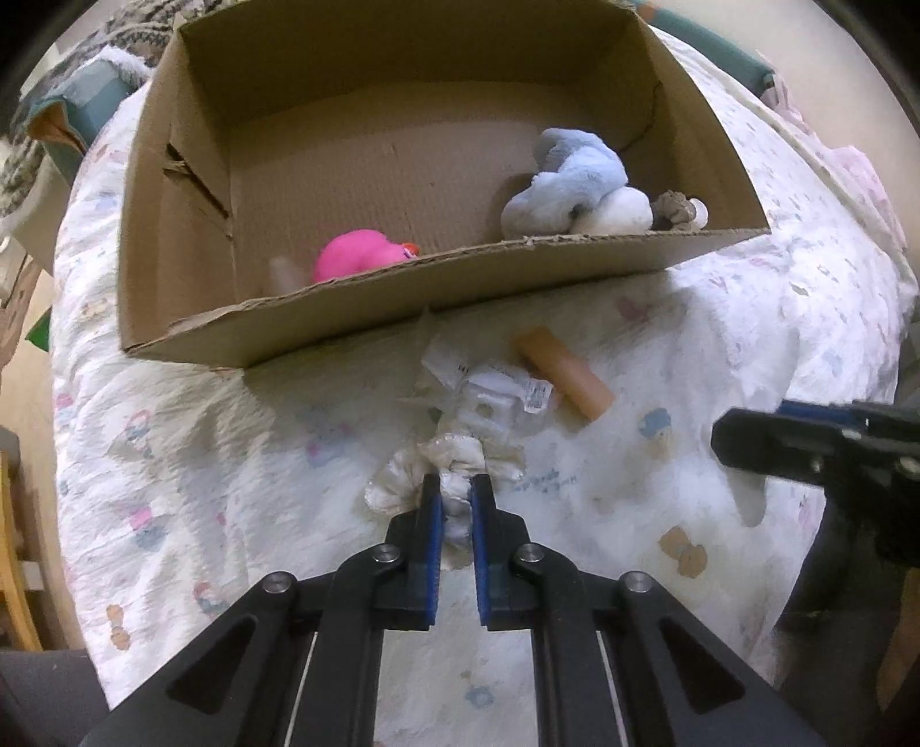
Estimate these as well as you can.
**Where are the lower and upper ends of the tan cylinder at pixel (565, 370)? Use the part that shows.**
(605, 411) and (524, 329)

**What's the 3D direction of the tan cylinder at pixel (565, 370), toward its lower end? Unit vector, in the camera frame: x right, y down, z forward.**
x=0.62, y=0.69, z=-0.38

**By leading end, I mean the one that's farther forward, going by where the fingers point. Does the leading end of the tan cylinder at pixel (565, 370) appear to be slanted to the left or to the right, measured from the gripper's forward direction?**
left

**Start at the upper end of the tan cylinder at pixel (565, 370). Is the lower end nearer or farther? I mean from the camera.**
nearer

